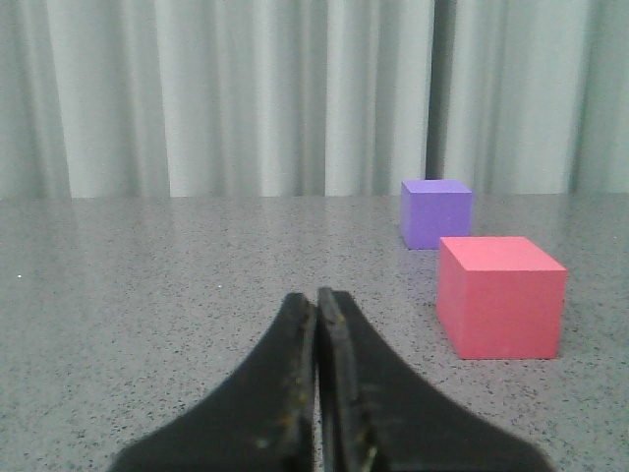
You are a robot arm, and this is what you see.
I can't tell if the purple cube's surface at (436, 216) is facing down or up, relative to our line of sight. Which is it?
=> down
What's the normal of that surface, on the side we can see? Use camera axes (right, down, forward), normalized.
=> (-0.02, 0.34, -0.94)
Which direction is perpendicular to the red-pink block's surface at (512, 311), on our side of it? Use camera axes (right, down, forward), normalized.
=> (-0.02, 0.33, -0.94)
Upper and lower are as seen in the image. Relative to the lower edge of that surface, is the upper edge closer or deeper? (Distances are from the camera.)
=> closer
